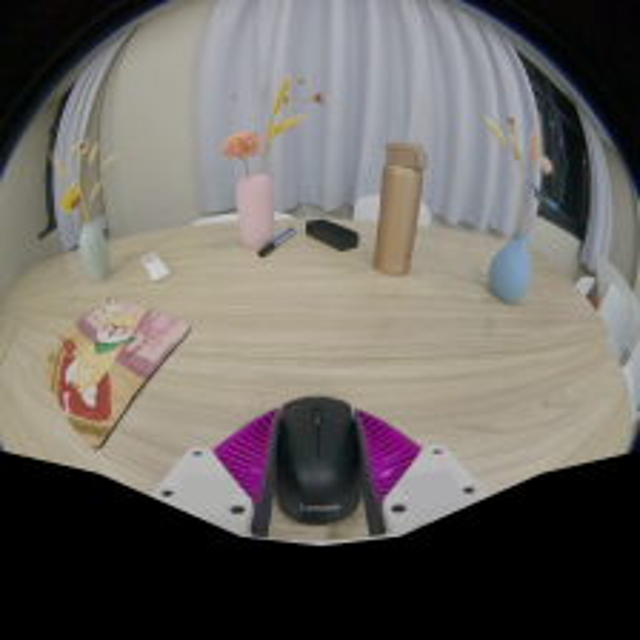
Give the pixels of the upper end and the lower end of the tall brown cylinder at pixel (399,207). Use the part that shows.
(405,141) and (389,274)
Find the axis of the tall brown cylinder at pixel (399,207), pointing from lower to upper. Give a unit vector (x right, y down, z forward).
(0.02, -0.79, -0.61)
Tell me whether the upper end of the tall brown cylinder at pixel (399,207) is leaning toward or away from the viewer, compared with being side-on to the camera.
toward
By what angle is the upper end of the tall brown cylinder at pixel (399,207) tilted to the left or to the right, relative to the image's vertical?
7° right
